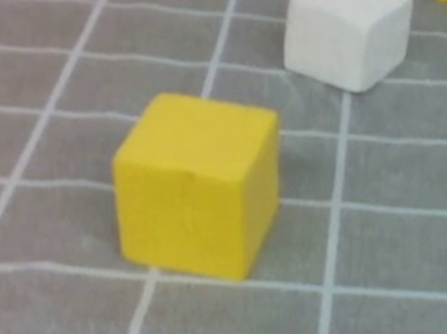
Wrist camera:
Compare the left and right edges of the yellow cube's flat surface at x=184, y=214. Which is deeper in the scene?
the left edge
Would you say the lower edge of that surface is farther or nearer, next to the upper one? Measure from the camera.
farther
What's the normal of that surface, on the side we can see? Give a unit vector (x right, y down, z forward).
x=-0.30, y=0.56, z=-0.77
